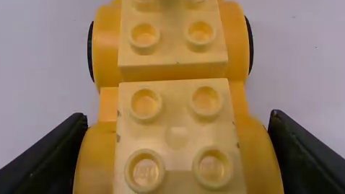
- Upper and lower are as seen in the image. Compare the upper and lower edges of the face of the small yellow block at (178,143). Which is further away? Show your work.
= Normal (right, down, forward): [-0.03, -0.34, -0.94]
Result: the upper edge
